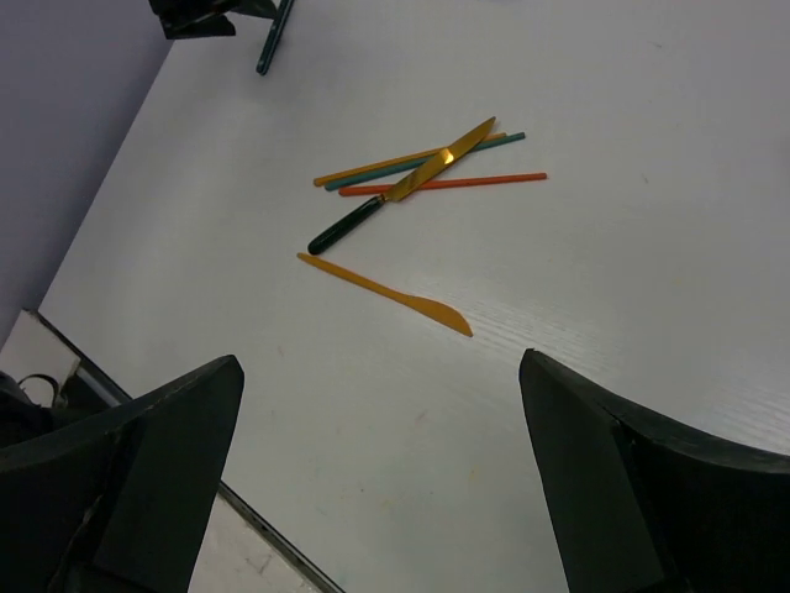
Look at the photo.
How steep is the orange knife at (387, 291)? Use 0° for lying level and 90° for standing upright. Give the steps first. Ends: right (475, 327); left (298, 255)
Axis, left to right (right, down, forward): (0.79, 0.32, -0.53)
Up: (-0.48, -0.27, -0.84)
Result: 1 degree
